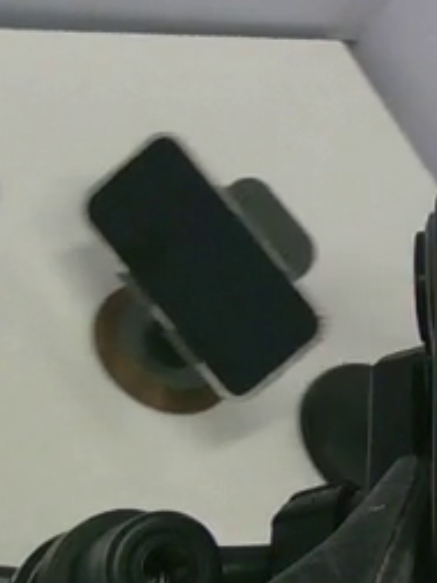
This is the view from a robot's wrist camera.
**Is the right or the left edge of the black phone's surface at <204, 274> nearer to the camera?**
The right edge

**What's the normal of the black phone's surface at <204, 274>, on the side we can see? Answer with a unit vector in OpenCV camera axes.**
(-0.33, -0.04, -0.94)

